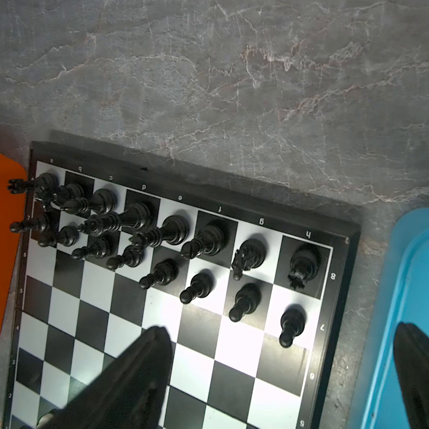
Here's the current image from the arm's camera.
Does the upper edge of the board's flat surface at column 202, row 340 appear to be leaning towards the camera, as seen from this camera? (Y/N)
Y
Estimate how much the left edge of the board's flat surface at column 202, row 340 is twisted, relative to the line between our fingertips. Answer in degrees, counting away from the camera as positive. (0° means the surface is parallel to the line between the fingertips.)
16
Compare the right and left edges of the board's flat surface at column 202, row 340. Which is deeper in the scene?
left
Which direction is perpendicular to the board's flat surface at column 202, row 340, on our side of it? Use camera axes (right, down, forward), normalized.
(-0.49, 0.14, -0.86)
